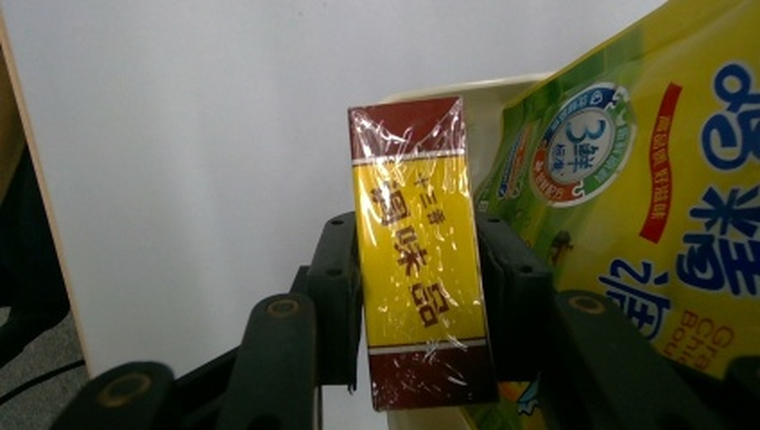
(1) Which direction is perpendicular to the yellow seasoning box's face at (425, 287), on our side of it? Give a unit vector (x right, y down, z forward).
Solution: x=-0.07, y=-0.12, z=-0.99
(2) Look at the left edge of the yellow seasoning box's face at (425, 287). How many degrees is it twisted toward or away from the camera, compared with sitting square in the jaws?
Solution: 4° away
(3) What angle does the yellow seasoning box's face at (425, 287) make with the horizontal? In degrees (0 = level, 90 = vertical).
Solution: 16°
